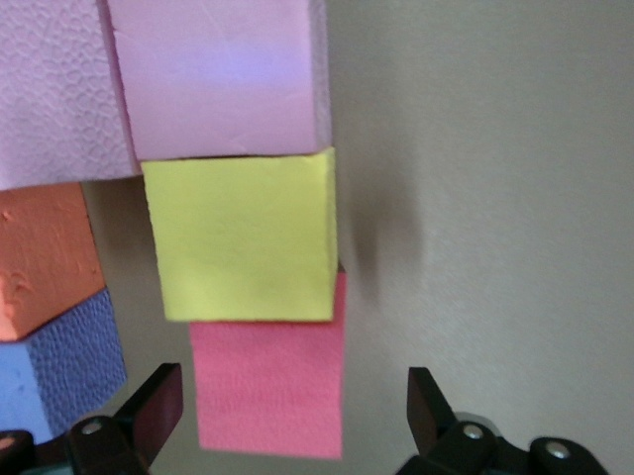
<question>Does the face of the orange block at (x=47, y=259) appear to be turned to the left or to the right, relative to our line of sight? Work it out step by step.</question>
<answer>Normal (right, down, forward): [0.99, -0.06, -0.11]
Result: right</answer>
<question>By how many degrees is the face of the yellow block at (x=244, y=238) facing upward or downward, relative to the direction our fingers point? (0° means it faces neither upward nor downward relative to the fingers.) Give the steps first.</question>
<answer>Normal (right, down, forward): [-0.09, 0.26, -0.96]
Fingers: [0.01, -0.08, 1.00]
Result: 10 degrees down</answer>
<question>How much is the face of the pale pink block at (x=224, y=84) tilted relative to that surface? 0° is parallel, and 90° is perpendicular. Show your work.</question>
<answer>Normal (right, down, forward): [-0.14, 0.23, -0.96]
Other normal: [-0.09, 0.26, -0.96]
Result: 3 degrees</answer>
